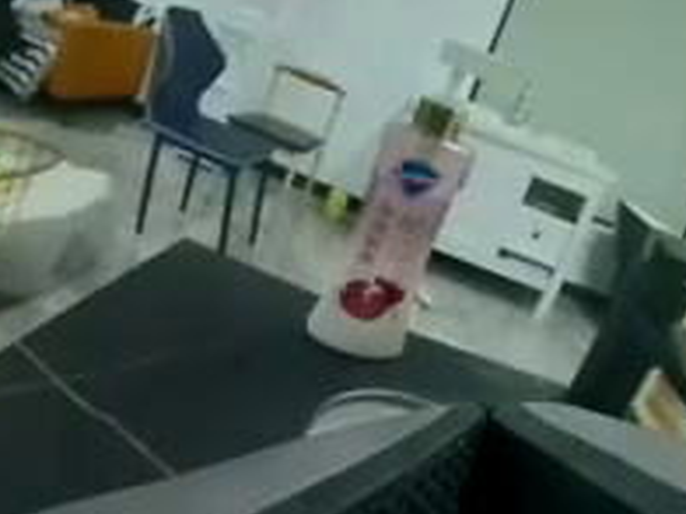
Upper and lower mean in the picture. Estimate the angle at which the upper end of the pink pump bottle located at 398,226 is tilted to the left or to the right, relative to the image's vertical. to the right by 20°
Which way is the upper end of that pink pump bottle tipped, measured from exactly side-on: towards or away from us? towards us
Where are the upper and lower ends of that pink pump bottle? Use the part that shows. 445,101 and 350,355
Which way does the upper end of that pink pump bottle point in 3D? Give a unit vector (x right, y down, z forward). (0.31, -0.88, -0.36)
